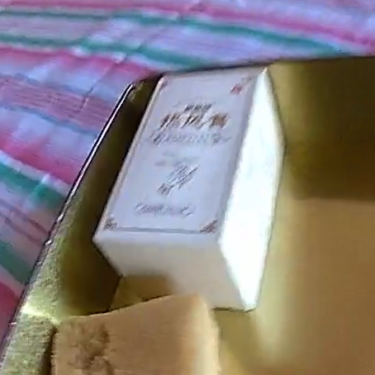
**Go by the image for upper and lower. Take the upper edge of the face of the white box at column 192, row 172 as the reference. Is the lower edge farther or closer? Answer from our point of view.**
Closer

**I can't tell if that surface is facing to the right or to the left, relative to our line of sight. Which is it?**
Left

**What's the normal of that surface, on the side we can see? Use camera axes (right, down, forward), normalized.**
(-0.28, -0.64, -0.72)

